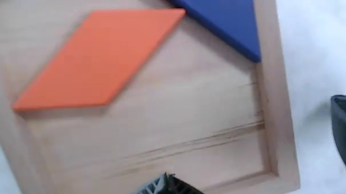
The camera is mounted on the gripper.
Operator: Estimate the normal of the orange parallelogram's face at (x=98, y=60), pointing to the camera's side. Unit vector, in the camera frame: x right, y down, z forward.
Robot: [0.09, 0.04, -1.00]
